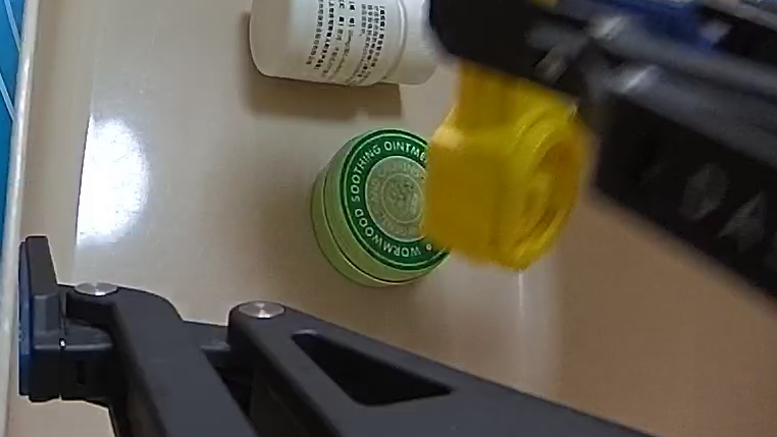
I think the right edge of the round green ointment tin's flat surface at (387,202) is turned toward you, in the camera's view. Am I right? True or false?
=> False
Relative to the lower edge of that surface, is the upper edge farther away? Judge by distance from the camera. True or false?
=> True
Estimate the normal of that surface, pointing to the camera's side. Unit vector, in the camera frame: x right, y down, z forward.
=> x=0.45, y=-0.19, z=-0.87
